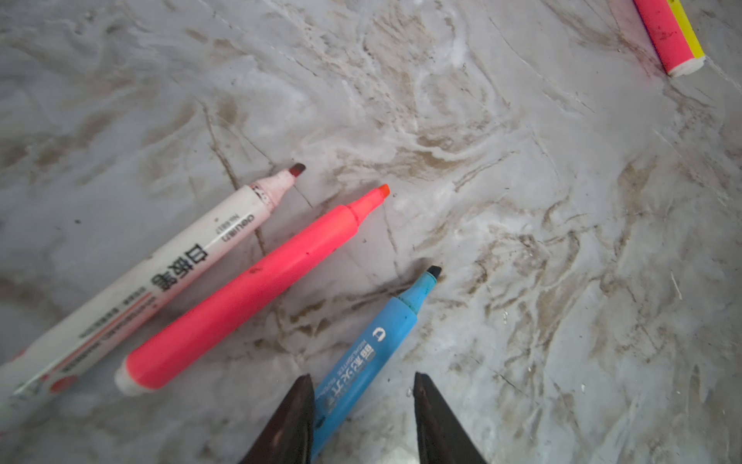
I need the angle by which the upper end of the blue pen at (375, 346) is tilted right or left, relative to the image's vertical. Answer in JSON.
{"direction": "right", "degrees": 38}

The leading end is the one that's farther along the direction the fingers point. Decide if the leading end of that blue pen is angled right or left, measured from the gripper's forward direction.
Right.

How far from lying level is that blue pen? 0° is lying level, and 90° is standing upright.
5°.

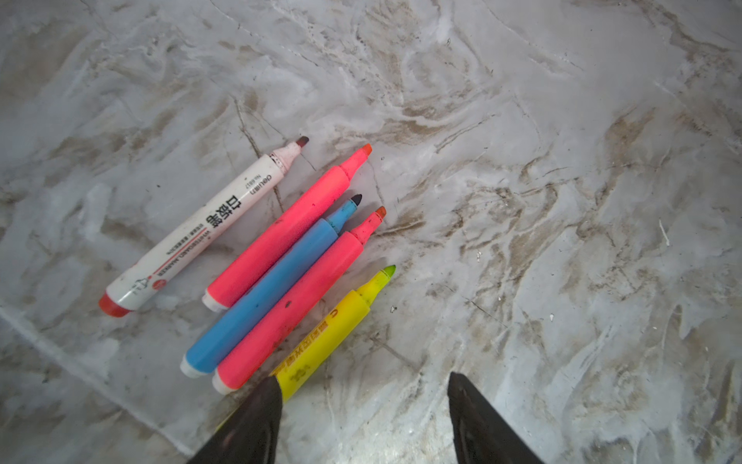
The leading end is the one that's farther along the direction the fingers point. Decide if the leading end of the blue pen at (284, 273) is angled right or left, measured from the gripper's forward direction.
Right.

